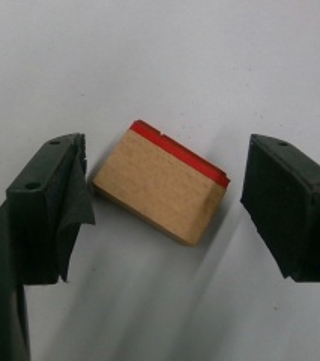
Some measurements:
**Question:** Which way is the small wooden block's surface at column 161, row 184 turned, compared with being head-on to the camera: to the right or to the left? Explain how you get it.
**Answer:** Normal (right, down, forward): (0.14, -0.19, -0.97)
Result: to the right

